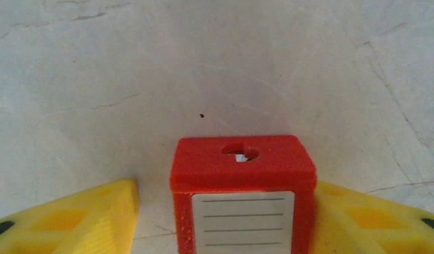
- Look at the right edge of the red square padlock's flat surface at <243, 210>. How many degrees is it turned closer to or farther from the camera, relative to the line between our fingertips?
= 0 degrees
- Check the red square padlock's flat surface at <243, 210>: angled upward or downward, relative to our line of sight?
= down
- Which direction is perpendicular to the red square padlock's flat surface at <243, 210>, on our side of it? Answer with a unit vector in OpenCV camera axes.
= [0.02, 0.42, -0.91]
